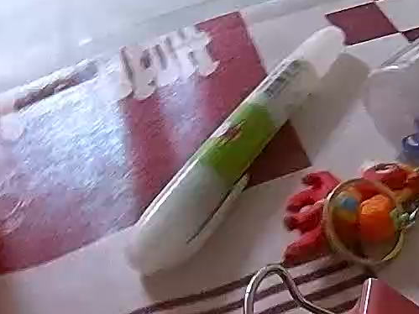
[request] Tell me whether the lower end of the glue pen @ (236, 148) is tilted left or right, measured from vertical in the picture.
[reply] left
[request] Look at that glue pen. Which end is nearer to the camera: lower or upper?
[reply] the lower end
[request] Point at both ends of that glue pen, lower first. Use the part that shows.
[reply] (142, 273) and (336, 26)
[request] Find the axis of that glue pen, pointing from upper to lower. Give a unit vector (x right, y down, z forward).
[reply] [-0.55, 0.67, -0.50]
